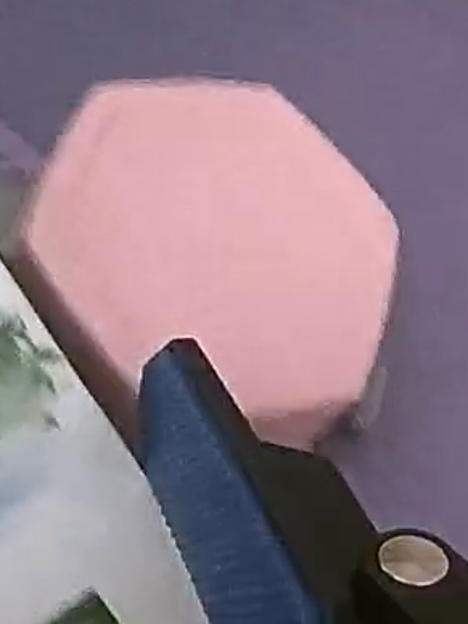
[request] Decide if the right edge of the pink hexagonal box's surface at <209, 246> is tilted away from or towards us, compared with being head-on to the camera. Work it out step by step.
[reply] Normal (right, down, forward): (0.36, -0.43, -0.83)
Result: Away
